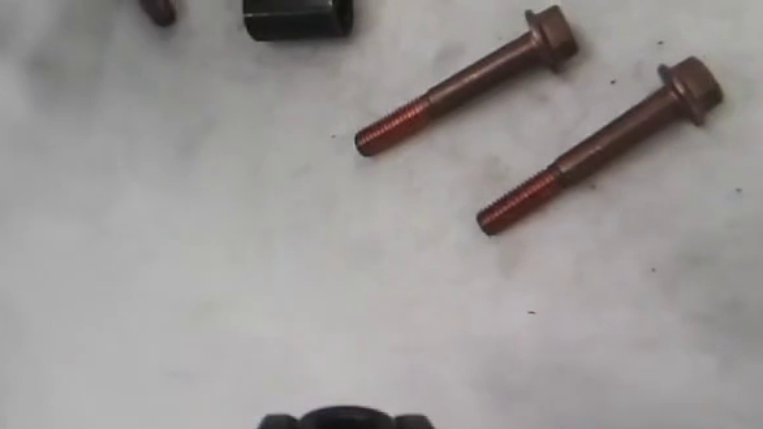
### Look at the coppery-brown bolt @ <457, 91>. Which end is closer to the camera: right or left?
Right

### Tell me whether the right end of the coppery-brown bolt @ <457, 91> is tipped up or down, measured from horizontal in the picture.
Up

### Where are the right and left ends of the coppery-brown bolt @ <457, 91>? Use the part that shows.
<569, 27> and <357, 149>

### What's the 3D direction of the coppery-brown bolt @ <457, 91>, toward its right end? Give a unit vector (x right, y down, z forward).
(0.84, -0.42, -0.35)

